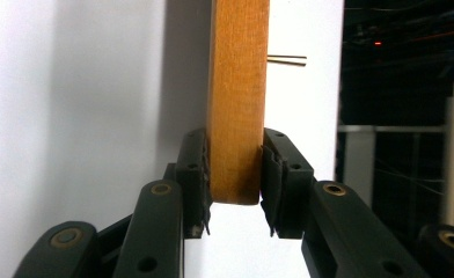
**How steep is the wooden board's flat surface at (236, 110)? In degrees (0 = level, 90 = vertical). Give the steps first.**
Normal (right, down, forward): [0.07, 0.07, -0.99]
Up: [0.76, 0.05, -0.65]
Result: 45°

